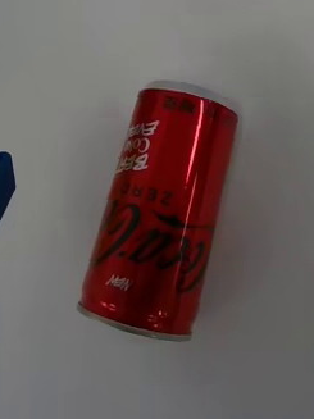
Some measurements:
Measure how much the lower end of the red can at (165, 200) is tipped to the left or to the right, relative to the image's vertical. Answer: 11 degrees left
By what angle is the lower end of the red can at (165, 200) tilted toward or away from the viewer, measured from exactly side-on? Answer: 4 degrees toward
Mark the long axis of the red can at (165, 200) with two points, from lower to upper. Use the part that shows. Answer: (139, 333) and (187, 84)
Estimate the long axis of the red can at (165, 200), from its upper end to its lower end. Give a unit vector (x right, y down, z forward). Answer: (-0.20, 0.98, -0.04)
